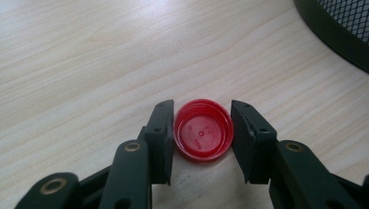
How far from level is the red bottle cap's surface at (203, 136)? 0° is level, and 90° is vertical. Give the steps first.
Normal (right, down, forward): (0.00, -0.42, -0.91)
Up: (0.02, -0.41, -0.91)
Result: 1°
